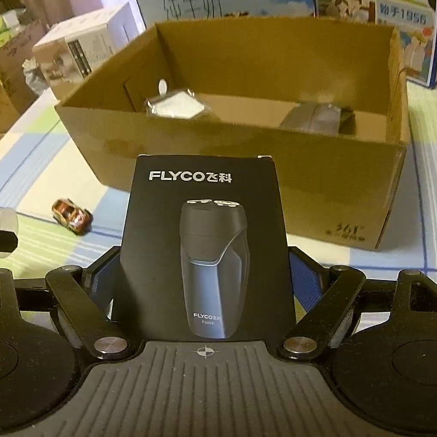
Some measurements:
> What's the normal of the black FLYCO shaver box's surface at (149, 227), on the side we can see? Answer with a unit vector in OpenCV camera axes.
[-0.05, -0.54, -0.84]
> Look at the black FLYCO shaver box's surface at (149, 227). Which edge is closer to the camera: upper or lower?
Lower.
